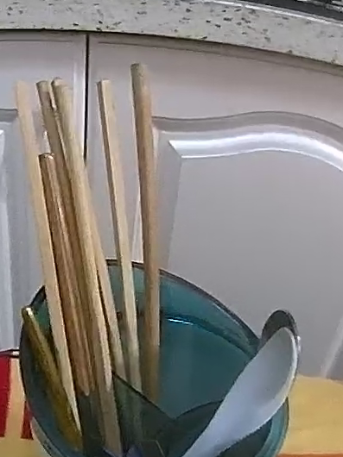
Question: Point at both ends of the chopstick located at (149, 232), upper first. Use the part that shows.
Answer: (139, 63) and (150, 402)

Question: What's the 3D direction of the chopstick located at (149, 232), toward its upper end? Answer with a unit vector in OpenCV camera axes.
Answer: x=-0.02, y=-1.00, z=-0.04

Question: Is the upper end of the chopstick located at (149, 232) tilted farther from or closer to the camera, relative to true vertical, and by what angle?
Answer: 26° farther from the camera.

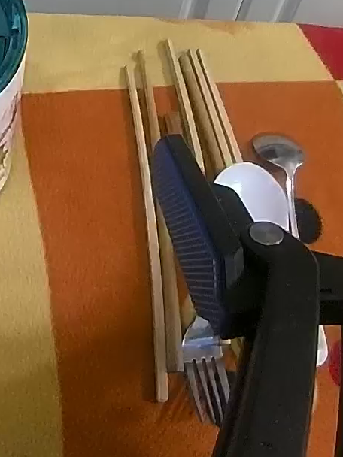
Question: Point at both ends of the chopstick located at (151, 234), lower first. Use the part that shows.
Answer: (164, 402) and (130, 63)

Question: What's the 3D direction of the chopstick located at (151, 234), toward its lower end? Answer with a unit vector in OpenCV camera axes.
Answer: x=0.13, y=0.93, z=-0.34

